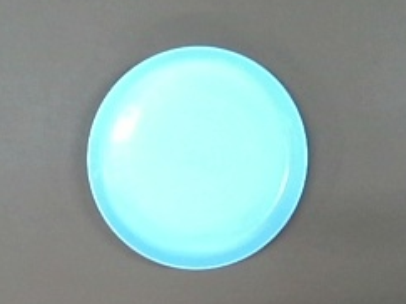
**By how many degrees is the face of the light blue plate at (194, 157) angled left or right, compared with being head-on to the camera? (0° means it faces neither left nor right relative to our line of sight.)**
0 deg.

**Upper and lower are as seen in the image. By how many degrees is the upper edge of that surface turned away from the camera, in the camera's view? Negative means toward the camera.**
-1

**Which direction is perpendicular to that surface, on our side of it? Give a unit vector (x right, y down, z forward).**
[0.02, 0.00, -1.00]

